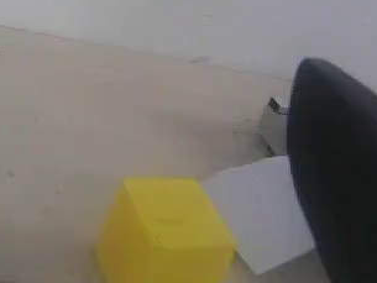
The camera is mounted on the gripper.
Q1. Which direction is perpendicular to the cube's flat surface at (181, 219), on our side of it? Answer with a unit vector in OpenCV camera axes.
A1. [0.34, -0.80, -0.50]

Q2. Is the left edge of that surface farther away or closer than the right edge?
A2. Closer.

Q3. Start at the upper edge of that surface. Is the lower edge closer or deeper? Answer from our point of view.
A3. Closer.

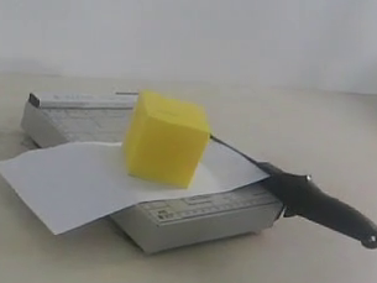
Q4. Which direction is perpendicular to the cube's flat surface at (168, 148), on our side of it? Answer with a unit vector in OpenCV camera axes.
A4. [0.19, 0.44, -0.88]

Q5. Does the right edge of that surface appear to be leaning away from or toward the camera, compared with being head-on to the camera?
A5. Away.

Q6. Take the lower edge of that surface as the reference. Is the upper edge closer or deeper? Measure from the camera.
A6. Closer.

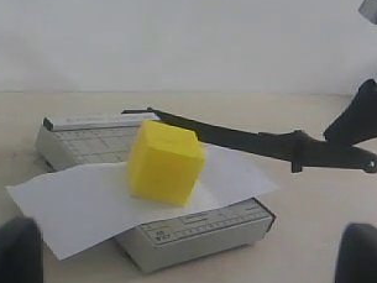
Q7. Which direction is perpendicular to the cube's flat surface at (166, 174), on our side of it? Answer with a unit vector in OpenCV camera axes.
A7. [0.16, 0.50, -0.85]

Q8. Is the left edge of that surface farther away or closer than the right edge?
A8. Closer.

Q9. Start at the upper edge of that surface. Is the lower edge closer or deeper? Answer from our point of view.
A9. Deeper.

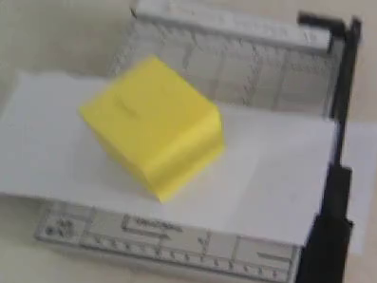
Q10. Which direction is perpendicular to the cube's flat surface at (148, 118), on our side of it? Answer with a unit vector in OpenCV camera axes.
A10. [-0.14, -0.48, -0.86]

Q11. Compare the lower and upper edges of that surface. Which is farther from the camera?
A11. Upper.

